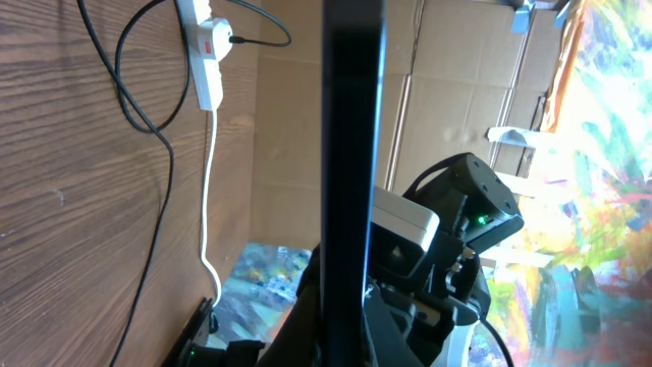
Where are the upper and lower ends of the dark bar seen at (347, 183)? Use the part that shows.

(351, 0) and (342, 366)

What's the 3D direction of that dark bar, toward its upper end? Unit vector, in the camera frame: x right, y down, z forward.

[0.00, -0.93, -0.36]

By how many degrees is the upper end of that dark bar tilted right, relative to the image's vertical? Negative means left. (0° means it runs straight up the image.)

1

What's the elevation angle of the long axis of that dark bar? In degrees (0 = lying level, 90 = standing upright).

6 degrees.

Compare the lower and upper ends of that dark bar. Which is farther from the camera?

Lower.

